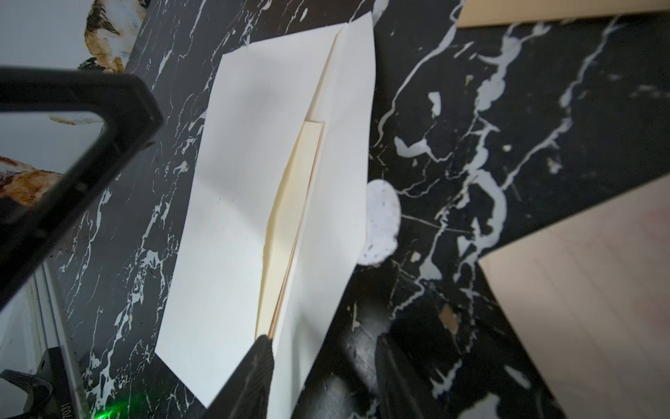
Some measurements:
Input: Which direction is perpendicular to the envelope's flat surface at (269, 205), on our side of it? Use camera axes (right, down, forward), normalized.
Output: [-0.43, -0.17, -0.89]
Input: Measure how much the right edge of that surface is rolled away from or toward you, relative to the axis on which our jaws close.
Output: 28 deg toward me
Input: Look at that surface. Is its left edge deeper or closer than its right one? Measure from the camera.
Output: deeper
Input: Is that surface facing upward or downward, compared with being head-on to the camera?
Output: upward
